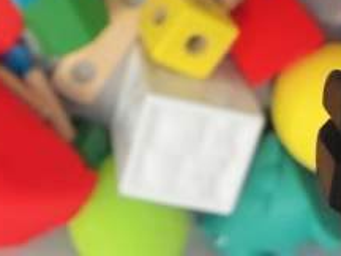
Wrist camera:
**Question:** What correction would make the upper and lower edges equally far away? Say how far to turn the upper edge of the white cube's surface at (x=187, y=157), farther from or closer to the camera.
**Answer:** turn it 36 deg farther from the camera

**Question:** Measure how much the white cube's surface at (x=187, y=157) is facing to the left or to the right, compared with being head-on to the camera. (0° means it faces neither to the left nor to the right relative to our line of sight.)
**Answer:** 6 deg to the right

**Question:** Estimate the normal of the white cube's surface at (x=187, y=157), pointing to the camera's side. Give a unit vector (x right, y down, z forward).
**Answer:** x=0.07, y=0.56, z=-0.82

